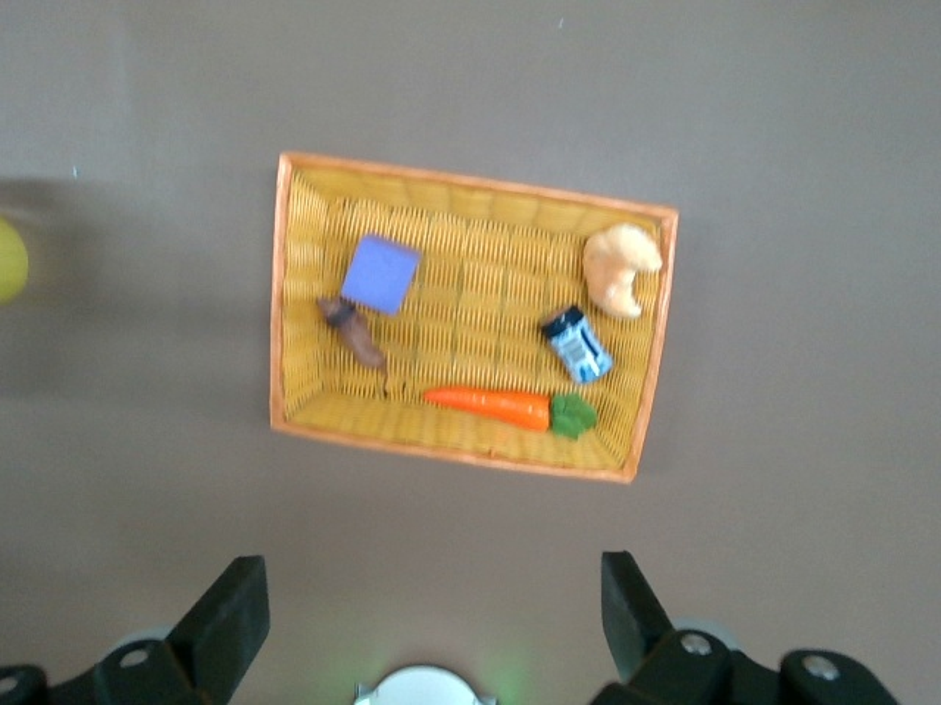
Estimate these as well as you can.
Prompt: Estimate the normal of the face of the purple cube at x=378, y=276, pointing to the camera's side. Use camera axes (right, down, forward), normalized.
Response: (-0.06, 0.18, -0.98)

